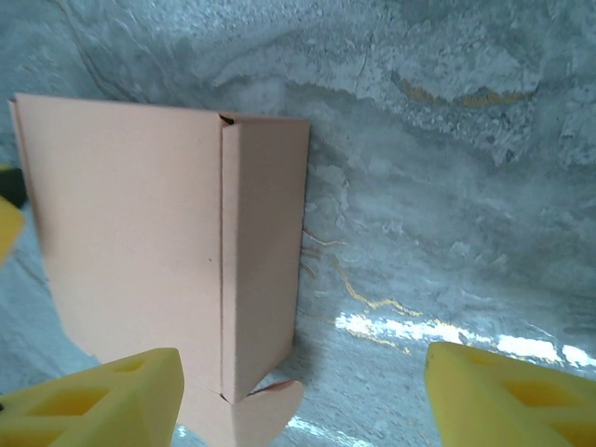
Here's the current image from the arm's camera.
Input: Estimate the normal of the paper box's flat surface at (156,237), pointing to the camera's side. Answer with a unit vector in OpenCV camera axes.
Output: [-0.57, 0.24, -0.79]
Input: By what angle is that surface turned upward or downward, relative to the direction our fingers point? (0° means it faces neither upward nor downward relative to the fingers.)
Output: Up by 9 deg
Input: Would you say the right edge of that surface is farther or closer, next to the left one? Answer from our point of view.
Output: Closer
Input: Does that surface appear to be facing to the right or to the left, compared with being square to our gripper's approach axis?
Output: Left
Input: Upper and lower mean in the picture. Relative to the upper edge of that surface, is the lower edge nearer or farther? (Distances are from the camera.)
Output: Farther
